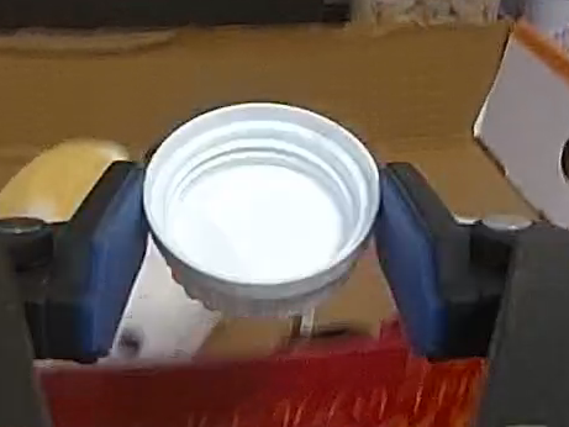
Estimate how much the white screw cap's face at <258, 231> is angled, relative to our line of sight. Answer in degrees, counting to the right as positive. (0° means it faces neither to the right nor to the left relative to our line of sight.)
0
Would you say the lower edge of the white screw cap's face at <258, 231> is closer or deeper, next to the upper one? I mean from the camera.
Closer
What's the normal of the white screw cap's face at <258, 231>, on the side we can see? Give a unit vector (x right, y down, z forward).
[0.02, -0.56, -0.83]
